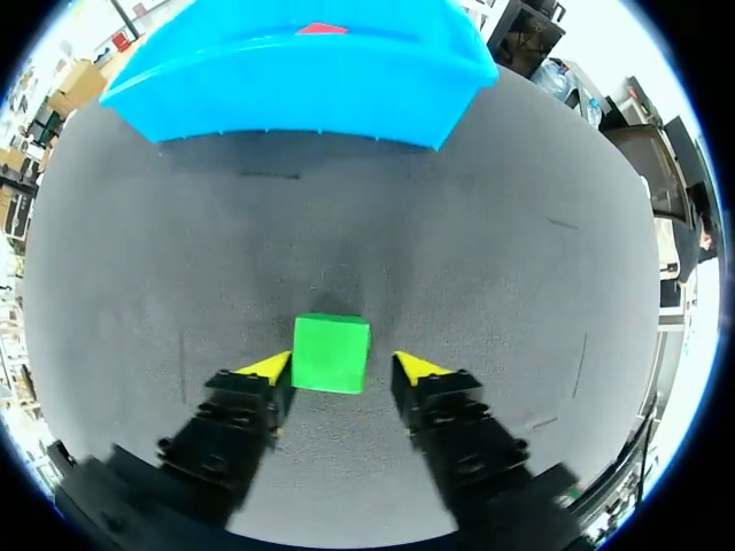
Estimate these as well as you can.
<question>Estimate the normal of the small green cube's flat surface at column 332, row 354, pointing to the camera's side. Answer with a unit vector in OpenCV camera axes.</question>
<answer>[0.09, -0.07, -0.99]</answer>
